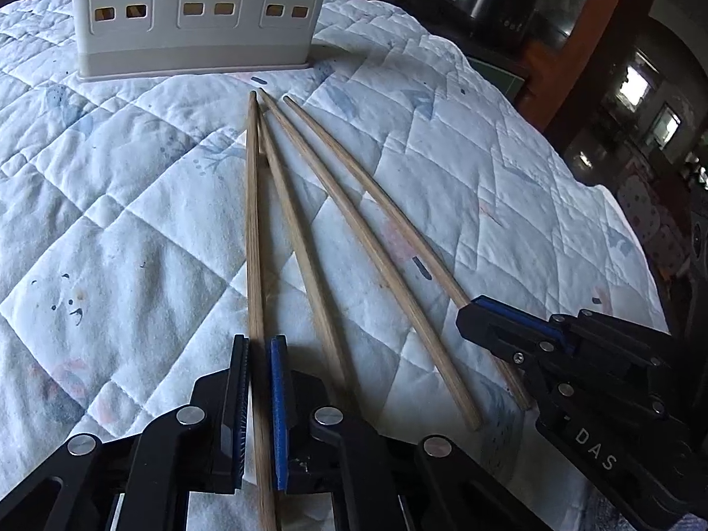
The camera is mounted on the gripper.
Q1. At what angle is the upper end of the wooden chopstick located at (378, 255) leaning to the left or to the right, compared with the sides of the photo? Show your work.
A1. Ends: upper (259, 92); lower (477, 428)
Result: 33 degrees left

